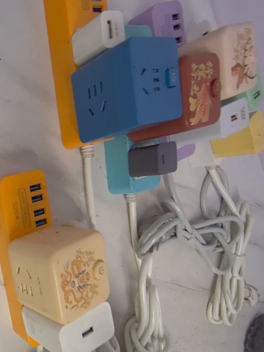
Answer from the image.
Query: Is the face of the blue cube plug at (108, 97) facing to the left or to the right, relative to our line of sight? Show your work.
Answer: Normal (right, down, forward): [-0.56, 0.16, -0.81]
Result: To the left
